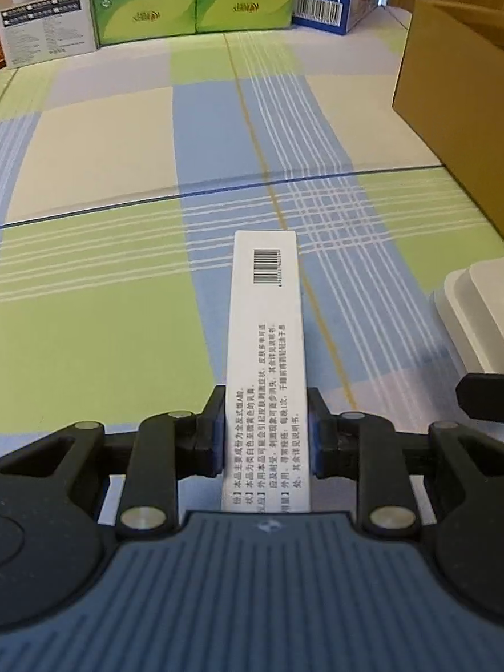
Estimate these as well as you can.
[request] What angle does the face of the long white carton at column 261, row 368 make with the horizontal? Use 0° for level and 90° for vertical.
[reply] 4°.
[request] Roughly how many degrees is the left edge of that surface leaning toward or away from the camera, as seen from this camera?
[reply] 0°.
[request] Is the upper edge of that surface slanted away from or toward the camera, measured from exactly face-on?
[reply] Away.
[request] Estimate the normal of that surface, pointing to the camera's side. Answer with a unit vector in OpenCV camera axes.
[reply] [-0.02, -0.51, -0.86]
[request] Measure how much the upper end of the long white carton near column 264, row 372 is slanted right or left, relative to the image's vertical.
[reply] 0°.
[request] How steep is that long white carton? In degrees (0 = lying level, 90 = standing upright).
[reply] 3°.
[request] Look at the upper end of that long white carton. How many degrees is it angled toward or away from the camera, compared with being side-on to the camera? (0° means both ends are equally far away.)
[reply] Away by 29°.
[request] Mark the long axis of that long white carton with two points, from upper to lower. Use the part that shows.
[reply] column 264, row 230 and column 265, row 513
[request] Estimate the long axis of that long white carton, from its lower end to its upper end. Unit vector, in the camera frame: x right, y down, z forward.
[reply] [0.01, -0.86, 0.51]
